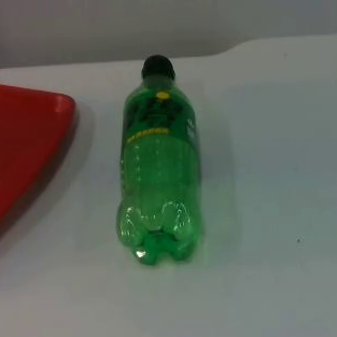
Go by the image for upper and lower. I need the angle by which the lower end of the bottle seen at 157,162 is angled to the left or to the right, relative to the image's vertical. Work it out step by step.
Ends: lower 160,264; upper 153,55
Result: Right by 2°

